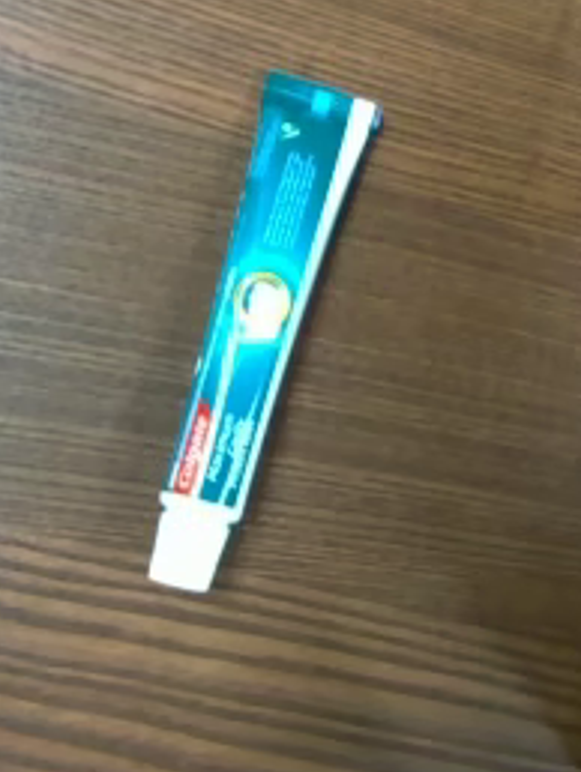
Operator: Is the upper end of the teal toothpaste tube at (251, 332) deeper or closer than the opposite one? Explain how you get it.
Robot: Ends: upper (323, 87); lower (177, 587)
Axis, lower to upper (right, down, forward): x=0.26, y=-0.95, z=0.16
Result: deeper
